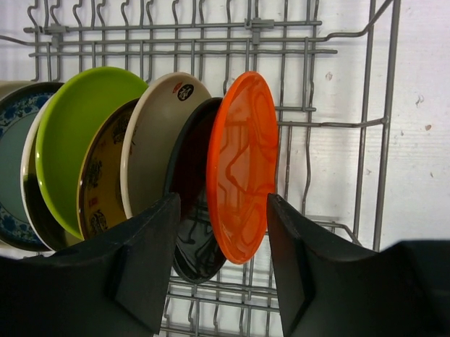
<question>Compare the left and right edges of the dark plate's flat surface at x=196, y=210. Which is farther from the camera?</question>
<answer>right</answer>
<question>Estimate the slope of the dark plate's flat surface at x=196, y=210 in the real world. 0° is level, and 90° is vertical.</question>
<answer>71 deg</answer>
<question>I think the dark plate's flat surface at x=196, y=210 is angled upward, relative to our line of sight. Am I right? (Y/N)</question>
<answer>N</answer>
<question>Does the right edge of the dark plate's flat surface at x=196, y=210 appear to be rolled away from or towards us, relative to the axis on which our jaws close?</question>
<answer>away</answer>
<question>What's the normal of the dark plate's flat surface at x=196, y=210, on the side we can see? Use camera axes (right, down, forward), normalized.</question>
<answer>x=0.87, y=0.11, z=-0.48</answer>
